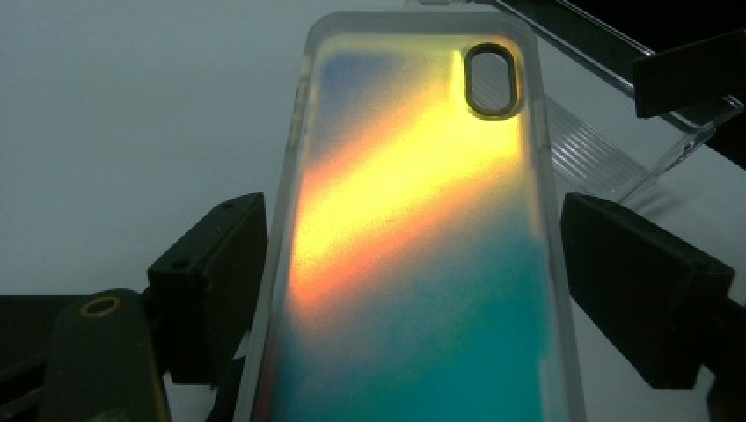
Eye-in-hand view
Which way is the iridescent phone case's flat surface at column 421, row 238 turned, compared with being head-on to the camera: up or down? Up.
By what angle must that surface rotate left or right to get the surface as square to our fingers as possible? Turn it right by 5°.
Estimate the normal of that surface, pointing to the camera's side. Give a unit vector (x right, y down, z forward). x=-0.08, y=-0.32, z=-0.94
